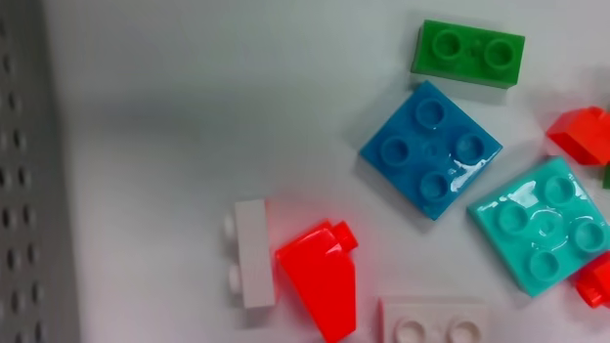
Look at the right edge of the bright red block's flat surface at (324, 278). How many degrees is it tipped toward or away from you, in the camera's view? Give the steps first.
Normal (right, down, forward): (0.00, 0.00, -1.00)
Result: 2 degrees away.
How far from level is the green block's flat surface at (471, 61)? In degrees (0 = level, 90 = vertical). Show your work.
Normal (right, down, forward): (-0.08, 0.03, -1.00)
Up: (-0.02, 0.02, -1.00)
Result: 3 degrees.
